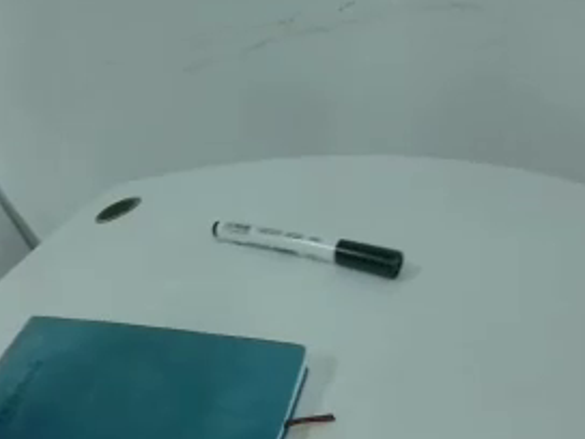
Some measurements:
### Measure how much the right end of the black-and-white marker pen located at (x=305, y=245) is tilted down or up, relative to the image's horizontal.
down by 11°

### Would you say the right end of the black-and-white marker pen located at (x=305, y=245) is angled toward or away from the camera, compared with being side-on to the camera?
toward the camera

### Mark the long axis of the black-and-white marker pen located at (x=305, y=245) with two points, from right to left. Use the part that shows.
(x=401, y=267) and (x=213, y=229)

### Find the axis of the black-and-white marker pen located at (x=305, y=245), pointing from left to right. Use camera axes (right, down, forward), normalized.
(0.85, 0.12, -0.51)

